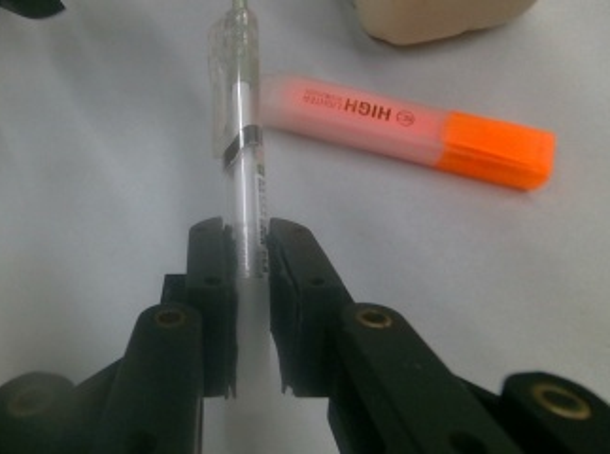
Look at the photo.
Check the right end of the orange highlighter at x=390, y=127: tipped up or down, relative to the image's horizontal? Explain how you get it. Ends: right x=554, y=166; left x=259, y=95
Result: Down.
